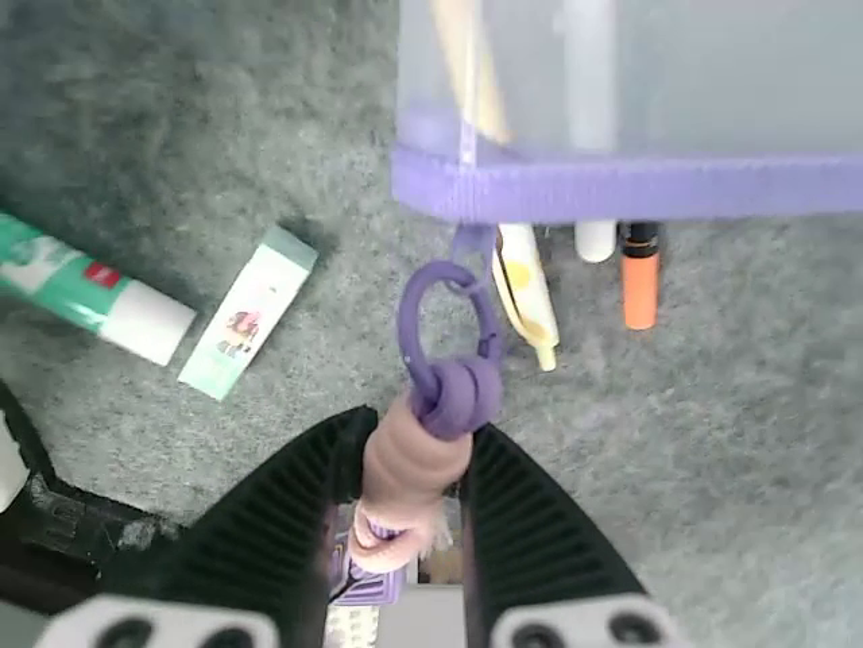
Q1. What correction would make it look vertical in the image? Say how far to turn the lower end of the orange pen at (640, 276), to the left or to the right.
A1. turn it 1 deg to the right

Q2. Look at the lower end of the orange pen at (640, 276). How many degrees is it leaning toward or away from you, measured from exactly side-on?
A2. 28 deg away from me

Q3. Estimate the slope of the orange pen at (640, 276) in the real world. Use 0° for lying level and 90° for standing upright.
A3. 2 deg

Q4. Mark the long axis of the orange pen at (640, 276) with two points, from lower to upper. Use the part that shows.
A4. (639, 330) and (641, 222)

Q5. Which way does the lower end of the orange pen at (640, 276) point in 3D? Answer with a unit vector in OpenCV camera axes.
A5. (0.17, 0.85, 0.51)

